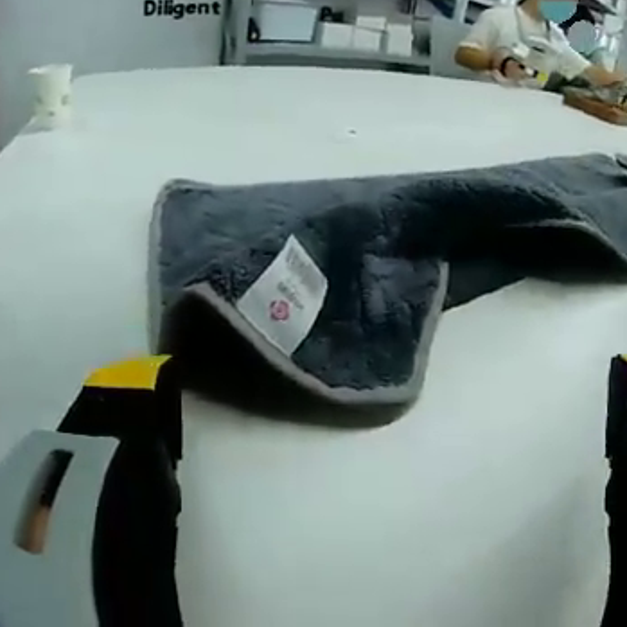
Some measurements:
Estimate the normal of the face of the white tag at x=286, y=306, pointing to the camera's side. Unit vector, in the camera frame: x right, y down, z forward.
(0.70, -0.17, -0.69)
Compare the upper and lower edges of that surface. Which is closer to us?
The lower edge
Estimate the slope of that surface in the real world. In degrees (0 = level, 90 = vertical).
50°
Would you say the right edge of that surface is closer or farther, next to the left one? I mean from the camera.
Farther
